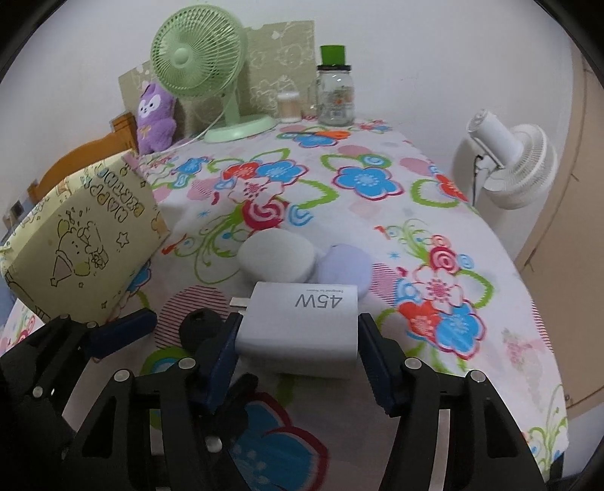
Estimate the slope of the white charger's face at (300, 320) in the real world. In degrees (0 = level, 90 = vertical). 6 degrees
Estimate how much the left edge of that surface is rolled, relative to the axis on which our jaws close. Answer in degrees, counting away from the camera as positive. 6
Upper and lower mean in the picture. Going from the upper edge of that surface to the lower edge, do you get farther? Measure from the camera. Nope
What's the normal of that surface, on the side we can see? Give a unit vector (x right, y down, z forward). x=-0.10, y=-0.79, z=-0.61
